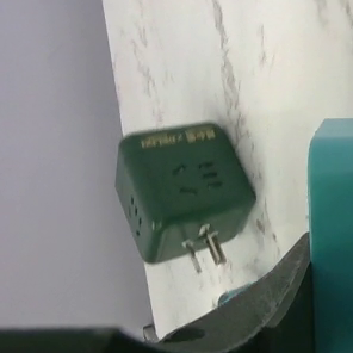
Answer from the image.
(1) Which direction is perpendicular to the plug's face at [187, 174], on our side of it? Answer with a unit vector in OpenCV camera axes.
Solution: [0.12, -0.47, -0.87]
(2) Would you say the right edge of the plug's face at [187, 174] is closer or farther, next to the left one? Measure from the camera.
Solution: Farther.
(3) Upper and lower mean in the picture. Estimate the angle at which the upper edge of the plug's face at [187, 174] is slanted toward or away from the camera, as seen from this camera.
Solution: 29° away.
